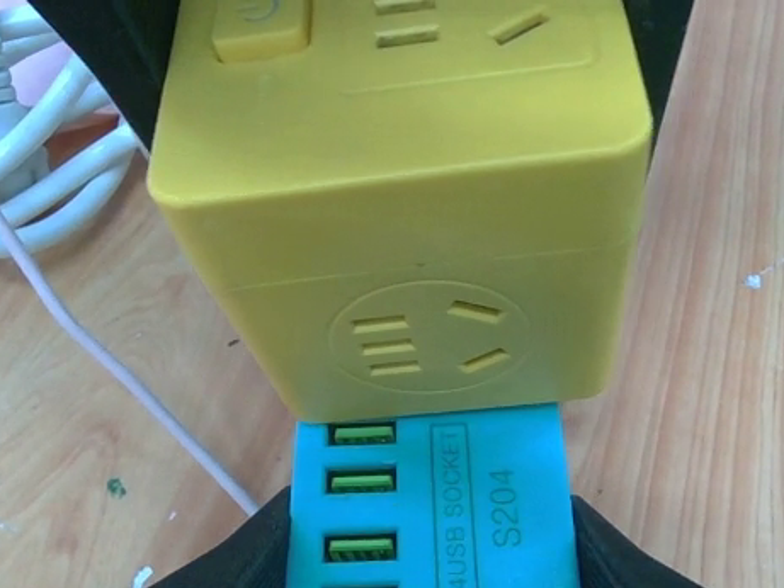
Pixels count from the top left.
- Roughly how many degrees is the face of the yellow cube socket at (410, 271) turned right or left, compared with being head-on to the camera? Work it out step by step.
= Normal (right, down, forward): (0.01, 0.77, -0.64)
Result: right by 2 degrees
